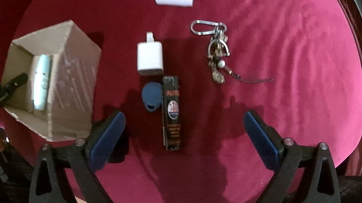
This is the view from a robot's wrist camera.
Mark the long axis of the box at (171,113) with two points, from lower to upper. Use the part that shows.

(172,150) and (170,76)

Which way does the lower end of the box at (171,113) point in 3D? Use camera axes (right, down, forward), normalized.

[0.02, 1.00, -0.05]

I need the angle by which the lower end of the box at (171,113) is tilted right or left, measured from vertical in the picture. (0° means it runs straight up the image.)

1° right

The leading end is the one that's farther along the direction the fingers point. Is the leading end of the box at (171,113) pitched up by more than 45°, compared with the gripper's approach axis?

yep

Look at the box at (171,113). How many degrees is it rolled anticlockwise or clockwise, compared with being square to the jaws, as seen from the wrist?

2° anticlockwise

